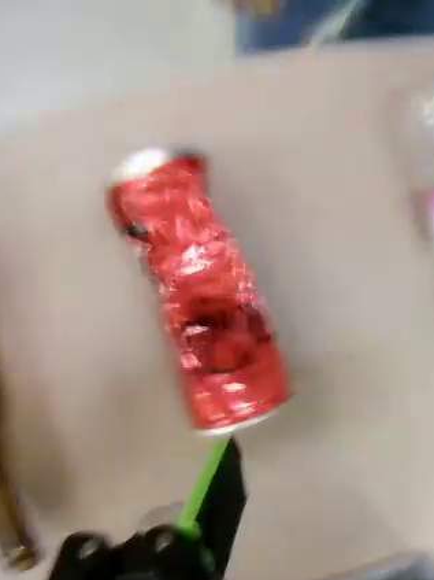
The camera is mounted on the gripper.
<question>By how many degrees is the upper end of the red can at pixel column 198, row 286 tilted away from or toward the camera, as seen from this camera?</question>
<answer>away by 1°</answer>
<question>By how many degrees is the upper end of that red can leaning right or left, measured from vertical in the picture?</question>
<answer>left by 22°</answer>
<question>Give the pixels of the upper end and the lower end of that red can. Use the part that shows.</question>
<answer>column 146, row 149 and column 257, row 421</answer>
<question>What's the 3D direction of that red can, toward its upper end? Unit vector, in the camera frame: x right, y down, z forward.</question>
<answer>x=-0.38, y=-0.92, z=0.00</answer>
